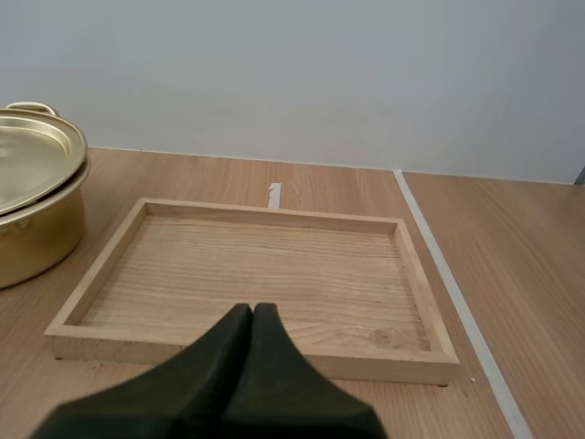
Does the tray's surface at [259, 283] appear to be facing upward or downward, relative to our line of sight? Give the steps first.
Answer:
Normal (right, down, forward): (0.08, -0.81, -0.59)
Result: Upward
